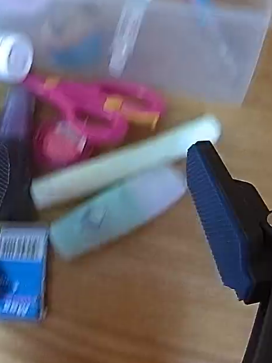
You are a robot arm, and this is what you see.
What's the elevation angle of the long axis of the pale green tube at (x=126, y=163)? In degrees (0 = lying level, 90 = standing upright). 0 degrees.
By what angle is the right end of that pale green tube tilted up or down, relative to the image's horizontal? 22 degrees up.
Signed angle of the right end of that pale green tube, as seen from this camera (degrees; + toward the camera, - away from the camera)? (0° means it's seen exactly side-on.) -9
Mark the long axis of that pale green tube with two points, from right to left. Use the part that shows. (x=219, y=122) and (x=32, y=198)
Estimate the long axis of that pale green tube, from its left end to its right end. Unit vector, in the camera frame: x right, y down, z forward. (0.91, -0.39, 0.15)
